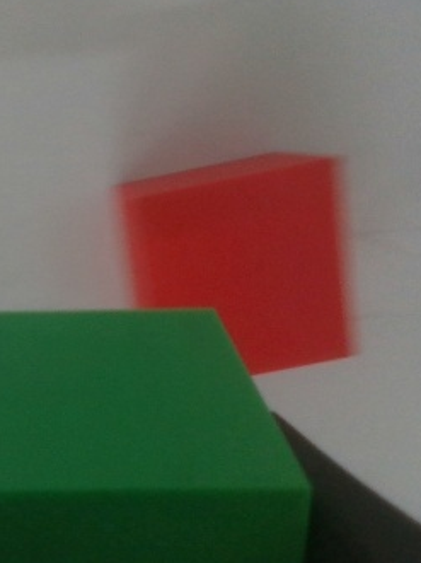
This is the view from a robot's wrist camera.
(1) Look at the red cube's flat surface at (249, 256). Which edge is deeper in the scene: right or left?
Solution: the right edge
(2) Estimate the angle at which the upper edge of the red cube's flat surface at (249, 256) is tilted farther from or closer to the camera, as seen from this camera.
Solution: closer to the camera by 7°
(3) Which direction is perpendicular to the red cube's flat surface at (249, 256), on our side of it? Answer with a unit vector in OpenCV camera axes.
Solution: [0.19, 0.16, -0.97]
